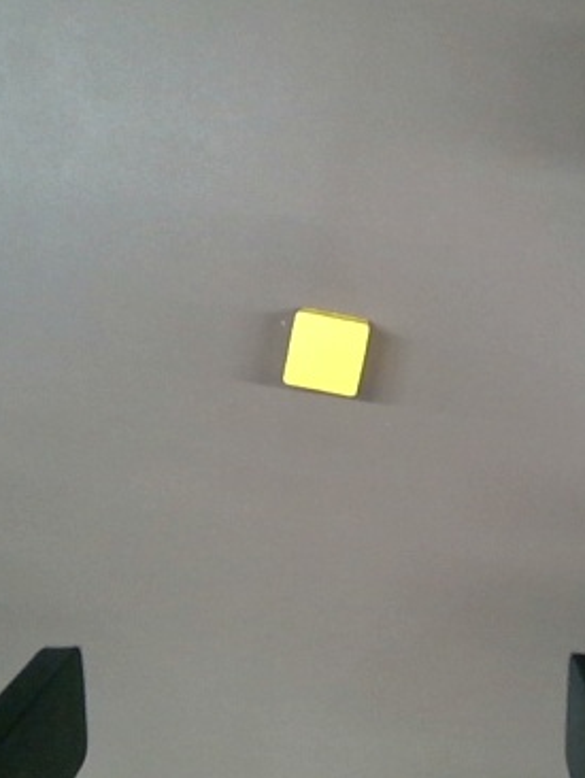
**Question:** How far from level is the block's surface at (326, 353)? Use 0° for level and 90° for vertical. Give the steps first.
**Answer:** Normal (right, down, forward): [-0.09, 0.14, -0.99]
Up: [-0.11, 0.16, -0.98]
Result: 1°

